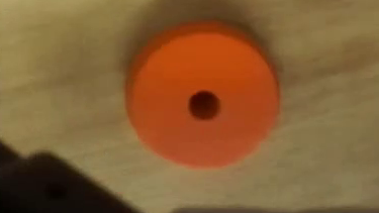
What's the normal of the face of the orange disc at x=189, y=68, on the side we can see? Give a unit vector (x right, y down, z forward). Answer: x=0.10, y=0.38, z=-0.92
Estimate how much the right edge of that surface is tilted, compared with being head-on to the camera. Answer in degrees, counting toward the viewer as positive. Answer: -6
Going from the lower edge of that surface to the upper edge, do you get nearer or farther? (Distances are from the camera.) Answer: Nearer.
